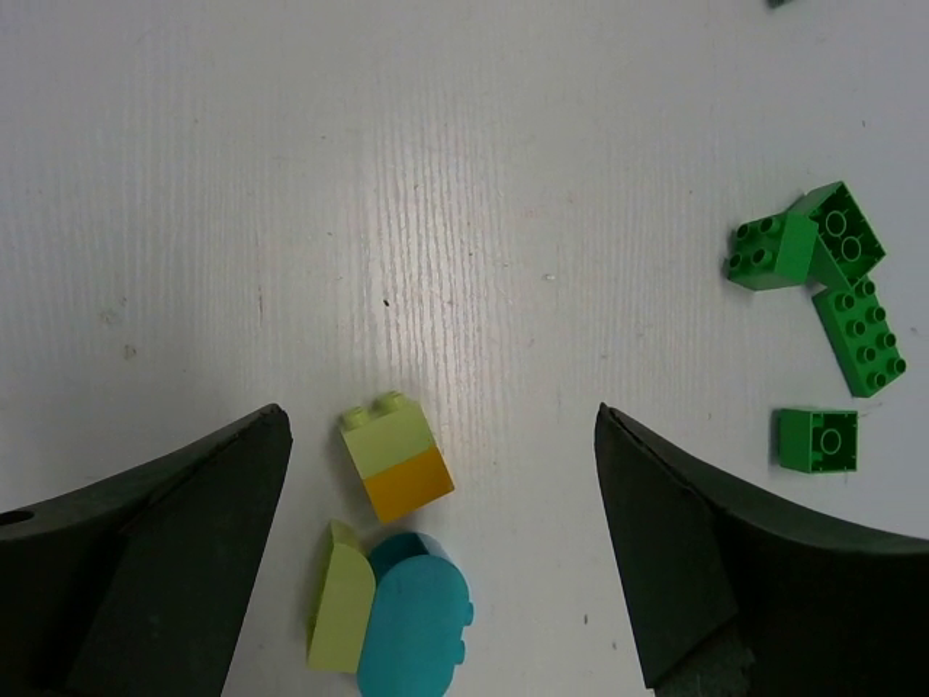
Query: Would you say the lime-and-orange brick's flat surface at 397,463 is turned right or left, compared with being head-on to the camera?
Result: right
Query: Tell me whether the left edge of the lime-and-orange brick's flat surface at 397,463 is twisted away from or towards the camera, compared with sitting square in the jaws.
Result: towards the camera
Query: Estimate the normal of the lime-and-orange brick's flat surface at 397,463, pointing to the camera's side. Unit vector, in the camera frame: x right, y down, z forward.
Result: x=0.26, y=-0.03, z=-0.97
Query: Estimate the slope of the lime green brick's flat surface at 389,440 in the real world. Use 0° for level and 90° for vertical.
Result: 2 degrees
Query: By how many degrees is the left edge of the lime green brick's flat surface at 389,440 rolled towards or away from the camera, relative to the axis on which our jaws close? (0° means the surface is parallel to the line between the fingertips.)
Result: 15 degrees towards the camera
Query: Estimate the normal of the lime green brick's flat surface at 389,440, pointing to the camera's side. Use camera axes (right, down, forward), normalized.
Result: x=0.25, y=-0.04, z=-0.97
